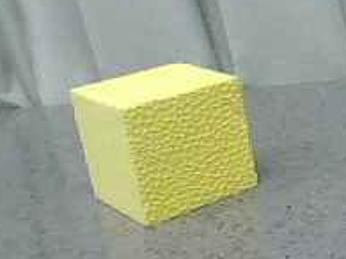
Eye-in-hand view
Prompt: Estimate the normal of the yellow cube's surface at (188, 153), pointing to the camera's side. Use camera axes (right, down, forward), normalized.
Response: [0.43, 0.18, -0.88]

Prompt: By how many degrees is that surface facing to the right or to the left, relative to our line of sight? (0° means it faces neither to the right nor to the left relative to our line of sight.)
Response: right by 27 degrees

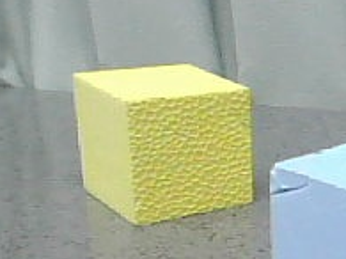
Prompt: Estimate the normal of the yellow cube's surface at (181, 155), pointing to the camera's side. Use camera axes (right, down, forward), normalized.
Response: [0.42, 0.23, -0.88]

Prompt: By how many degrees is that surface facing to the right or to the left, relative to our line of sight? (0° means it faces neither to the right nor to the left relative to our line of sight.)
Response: right by 27 degrees

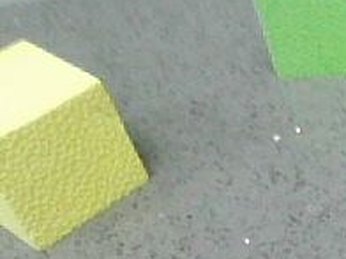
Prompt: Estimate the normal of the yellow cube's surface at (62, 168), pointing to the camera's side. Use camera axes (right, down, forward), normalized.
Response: [0.57, 0.33, -0.75]

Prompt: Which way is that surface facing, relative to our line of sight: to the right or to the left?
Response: right

